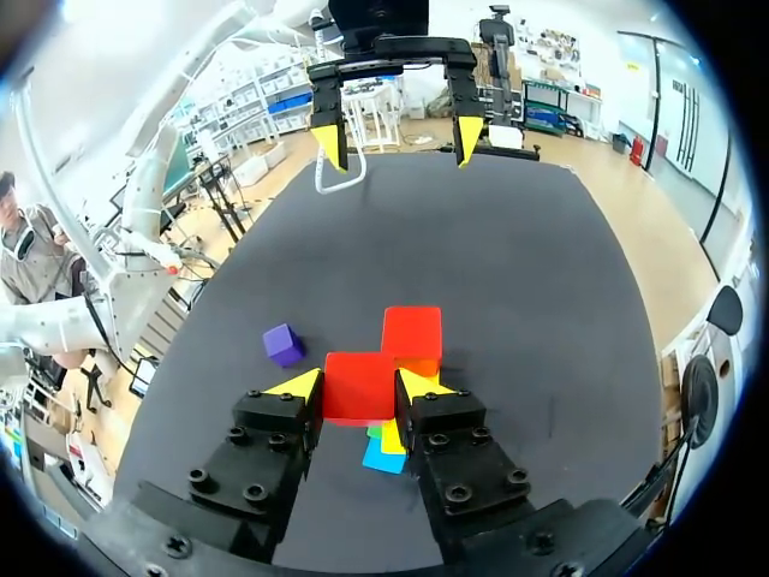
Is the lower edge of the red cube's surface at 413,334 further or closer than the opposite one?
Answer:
Closer.
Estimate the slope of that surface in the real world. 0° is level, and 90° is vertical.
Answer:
0 degrees.
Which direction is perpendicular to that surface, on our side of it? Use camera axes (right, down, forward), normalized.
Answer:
x=-0.13, y=-0.62, z=-0.77
